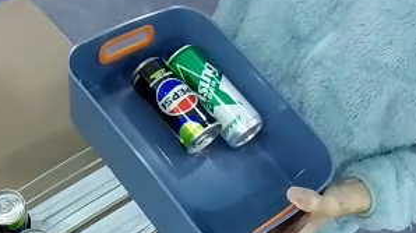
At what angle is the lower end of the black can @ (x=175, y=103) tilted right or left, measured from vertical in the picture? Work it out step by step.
Ends: lower (x=208, y=144); upper (x=142, y=62)
Result: 39 deg right
